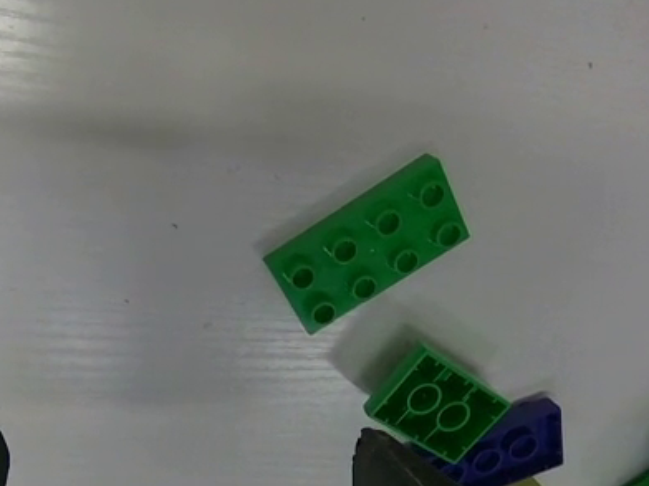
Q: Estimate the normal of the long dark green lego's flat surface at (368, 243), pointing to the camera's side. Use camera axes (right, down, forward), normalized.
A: (0.33, 0.29, -0.90)
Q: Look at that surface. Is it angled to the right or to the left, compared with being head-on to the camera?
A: To the right
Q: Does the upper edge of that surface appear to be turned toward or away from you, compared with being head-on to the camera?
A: Toward me
